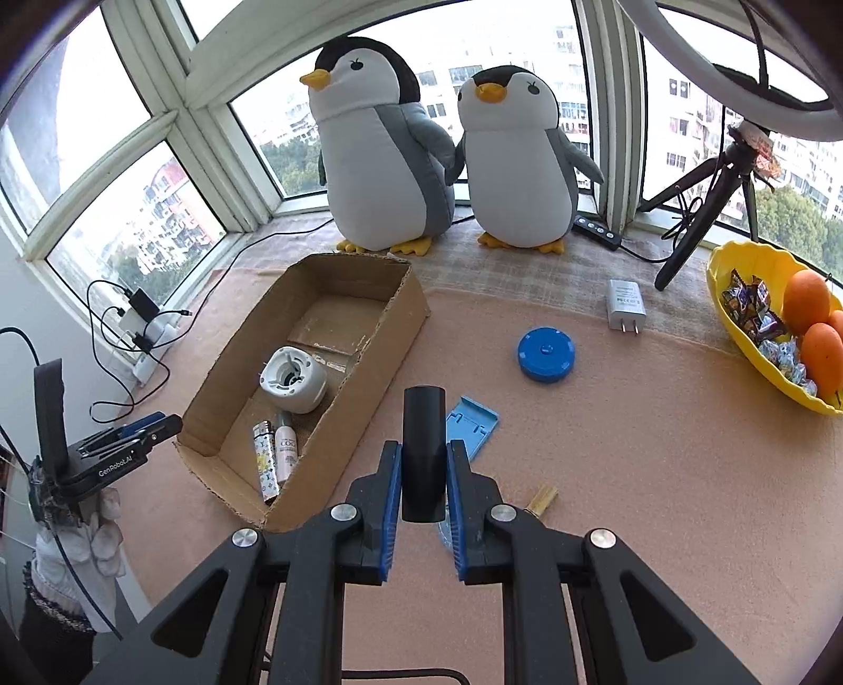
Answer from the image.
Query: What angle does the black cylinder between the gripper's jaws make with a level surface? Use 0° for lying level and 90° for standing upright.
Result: 16 degrees
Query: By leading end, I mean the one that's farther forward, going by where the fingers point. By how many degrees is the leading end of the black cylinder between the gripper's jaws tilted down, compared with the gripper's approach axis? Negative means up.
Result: -59
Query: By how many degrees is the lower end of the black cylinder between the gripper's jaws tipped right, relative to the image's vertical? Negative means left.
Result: -2
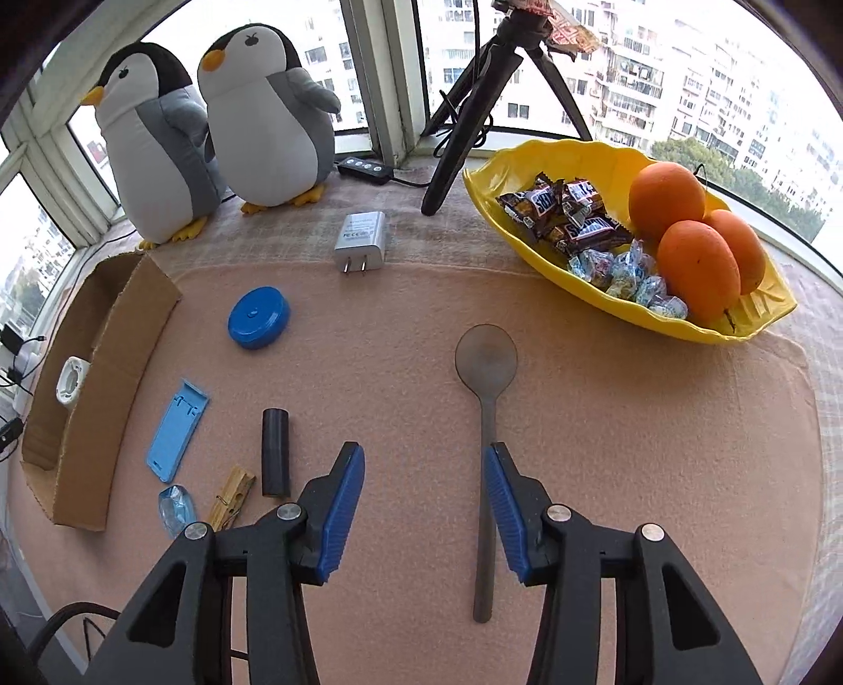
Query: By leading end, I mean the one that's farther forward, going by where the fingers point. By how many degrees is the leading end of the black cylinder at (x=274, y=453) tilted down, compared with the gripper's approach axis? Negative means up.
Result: -49
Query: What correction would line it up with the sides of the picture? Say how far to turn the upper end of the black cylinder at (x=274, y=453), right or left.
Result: Turn it right by 1 degree
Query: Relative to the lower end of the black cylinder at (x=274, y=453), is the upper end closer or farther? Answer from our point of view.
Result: Farther
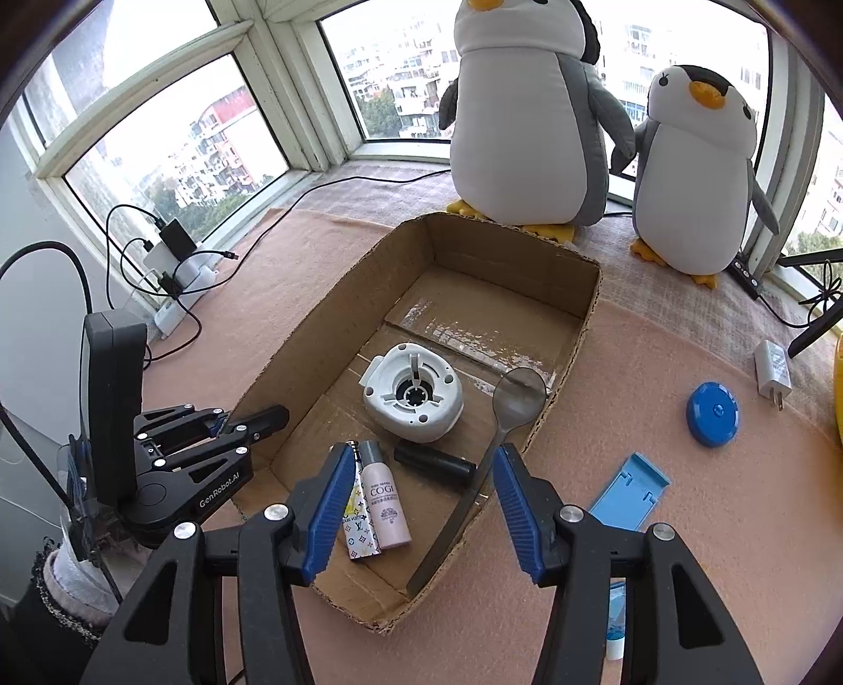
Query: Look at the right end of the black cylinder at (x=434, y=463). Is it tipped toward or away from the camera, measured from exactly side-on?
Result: Toward the camera
